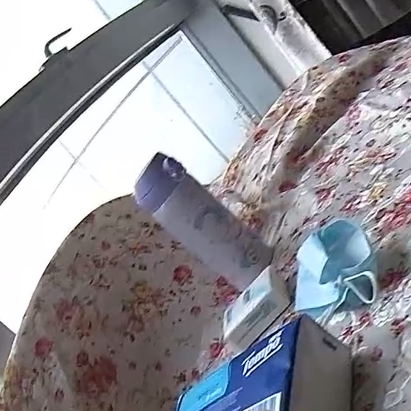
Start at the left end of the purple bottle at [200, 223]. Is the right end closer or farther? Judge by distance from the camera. farther
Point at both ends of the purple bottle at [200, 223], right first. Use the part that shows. [260, 275] and [143, 169]
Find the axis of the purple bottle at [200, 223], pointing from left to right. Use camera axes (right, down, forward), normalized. [0.74, 0.65, 0.19]
